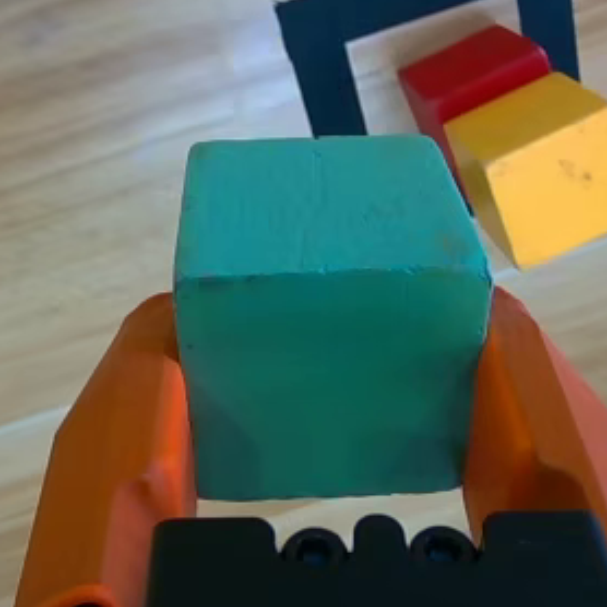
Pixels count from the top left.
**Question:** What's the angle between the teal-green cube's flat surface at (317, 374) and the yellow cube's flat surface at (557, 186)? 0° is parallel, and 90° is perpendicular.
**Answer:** 7°.

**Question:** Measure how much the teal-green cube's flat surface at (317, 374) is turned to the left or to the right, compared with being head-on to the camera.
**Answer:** 5° to the right.

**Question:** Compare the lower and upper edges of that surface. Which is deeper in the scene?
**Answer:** The lower edge.

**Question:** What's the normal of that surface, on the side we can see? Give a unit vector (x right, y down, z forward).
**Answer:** x=0.05, y=0.57, z=-0.82

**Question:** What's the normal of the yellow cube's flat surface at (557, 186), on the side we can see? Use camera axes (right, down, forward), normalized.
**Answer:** x=0.16, y=0.50, z=-0.85

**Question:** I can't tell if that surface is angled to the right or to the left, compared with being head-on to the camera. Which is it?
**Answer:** To the right.

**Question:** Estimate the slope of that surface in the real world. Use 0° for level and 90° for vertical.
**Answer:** 1°.

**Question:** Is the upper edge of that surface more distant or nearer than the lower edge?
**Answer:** Nearer.

